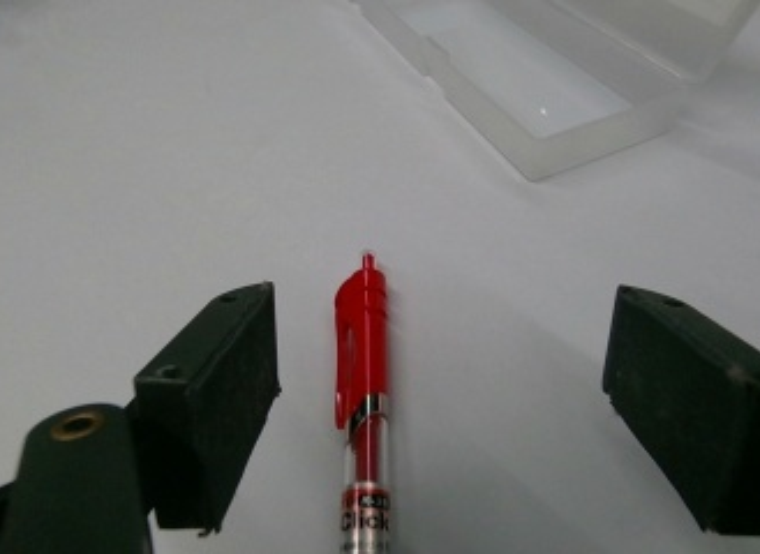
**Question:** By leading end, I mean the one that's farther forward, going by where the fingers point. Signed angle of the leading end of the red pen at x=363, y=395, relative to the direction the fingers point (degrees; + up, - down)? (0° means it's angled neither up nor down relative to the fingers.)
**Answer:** 35

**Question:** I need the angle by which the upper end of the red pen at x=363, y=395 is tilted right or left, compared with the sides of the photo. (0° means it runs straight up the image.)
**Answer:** left by 2°

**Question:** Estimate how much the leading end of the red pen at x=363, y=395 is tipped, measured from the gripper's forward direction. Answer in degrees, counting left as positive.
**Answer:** 5

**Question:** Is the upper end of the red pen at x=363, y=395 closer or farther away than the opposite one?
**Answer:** farther away

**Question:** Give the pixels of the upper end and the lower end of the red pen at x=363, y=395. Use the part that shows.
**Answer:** x=358, y=255 and x=369, y=553

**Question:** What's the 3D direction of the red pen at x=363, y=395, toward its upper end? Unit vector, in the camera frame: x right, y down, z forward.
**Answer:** x=-0.05, y=-0.79, z=0.61

